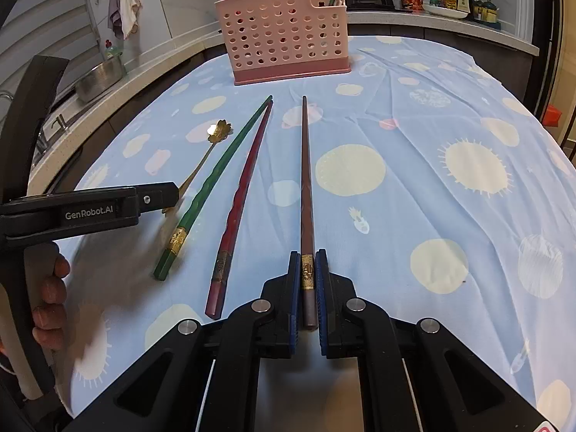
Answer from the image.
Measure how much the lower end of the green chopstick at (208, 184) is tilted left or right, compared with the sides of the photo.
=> 32° left.
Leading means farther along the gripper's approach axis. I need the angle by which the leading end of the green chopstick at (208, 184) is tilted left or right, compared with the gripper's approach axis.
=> 14° right.
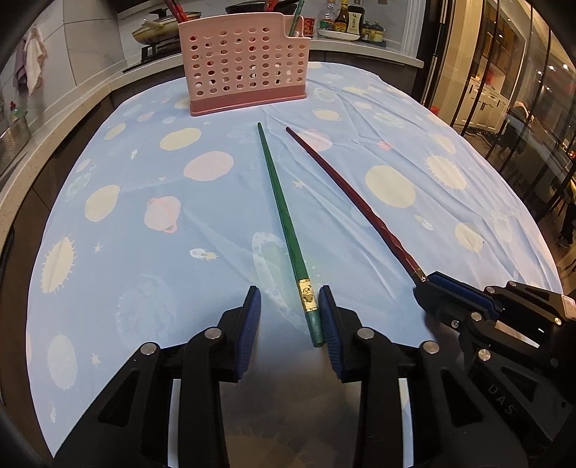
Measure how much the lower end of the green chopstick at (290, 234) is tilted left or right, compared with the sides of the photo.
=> 16° right.
